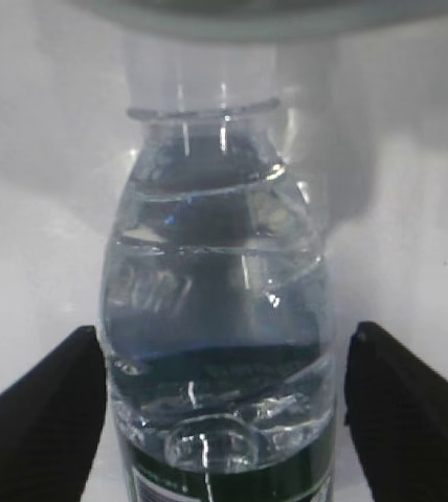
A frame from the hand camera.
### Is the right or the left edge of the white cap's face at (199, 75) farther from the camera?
The left edge.

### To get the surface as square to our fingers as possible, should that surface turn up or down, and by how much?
0 degrees.

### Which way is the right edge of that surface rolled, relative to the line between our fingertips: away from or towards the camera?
Towards the camera.

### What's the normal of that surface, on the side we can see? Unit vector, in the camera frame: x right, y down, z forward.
x=-0.14, y=0.44, z=-0.88

